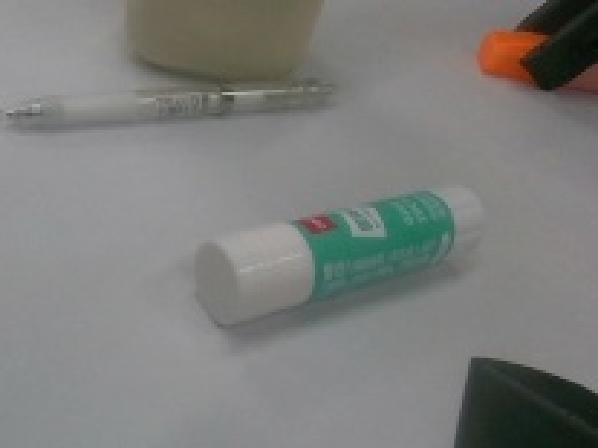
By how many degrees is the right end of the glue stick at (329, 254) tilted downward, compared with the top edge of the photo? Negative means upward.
-15
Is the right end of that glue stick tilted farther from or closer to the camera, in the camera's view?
farther
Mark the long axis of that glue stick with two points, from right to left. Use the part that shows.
(484, 214) and (195, 289)
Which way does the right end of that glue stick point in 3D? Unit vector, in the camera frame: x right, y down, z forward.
x=0.79, y=-0.17, z=0.59
